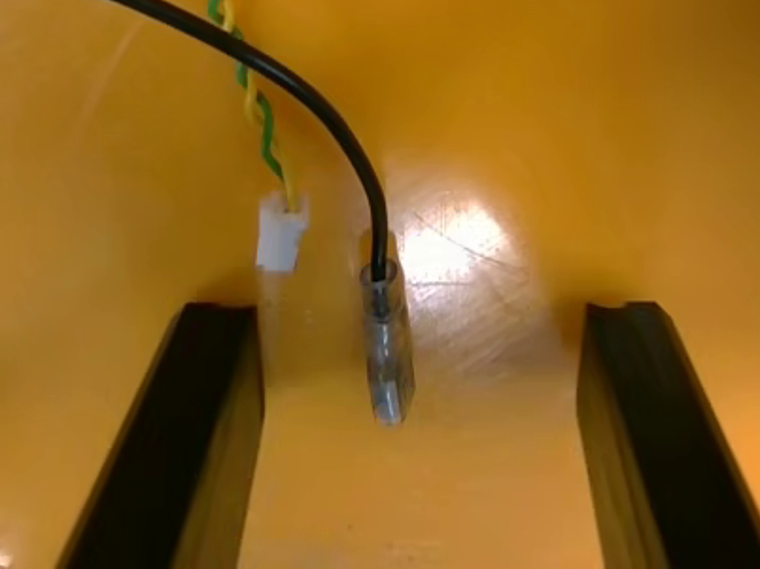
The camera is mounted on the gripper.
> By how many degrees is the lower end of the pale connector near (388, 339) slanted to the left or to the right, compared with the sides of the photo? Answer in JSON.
{"direction": "right", "degrees": 6}
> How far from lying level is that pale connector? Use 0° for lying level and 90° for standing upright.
8°
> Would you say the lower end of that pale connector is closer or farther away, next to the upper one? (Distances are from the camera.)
farther away
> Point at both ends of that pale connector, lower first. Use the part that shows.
(396, 424) and (380, 261)
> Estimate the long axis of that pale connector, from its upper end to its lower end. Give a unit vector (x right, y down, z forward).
[0.09, 0.78, 0.61]
